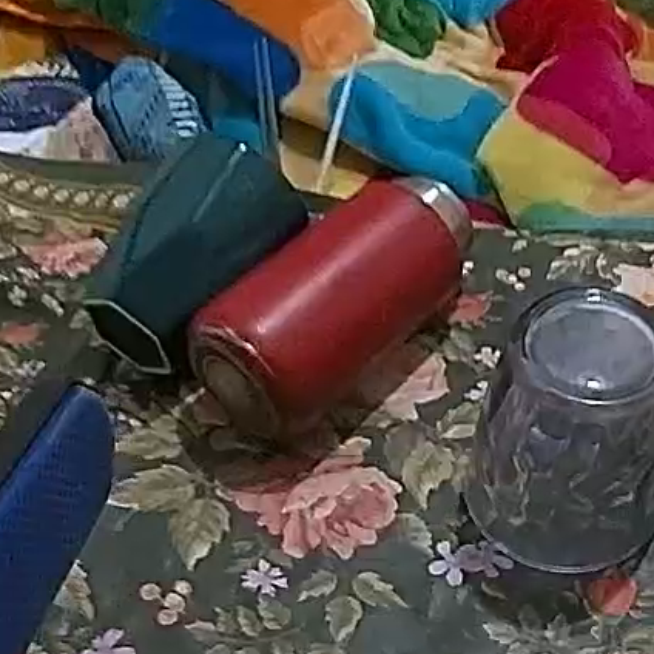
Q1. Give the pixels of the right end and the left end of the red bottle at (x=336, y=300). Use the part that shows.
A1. (x=458, y=198) and (x=215, y=401)

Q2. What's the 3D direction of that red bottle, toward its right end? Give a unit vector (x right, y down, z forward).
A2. [0.66, -0.56, 0.49]

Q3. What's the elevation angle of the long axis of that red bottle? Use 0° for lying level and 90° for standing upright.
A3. 0 deg.

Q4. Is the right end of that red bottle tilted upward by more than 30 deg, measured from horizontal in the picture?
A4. Yes.

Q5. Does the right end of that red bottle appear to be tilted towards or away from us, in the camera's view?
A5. Away.

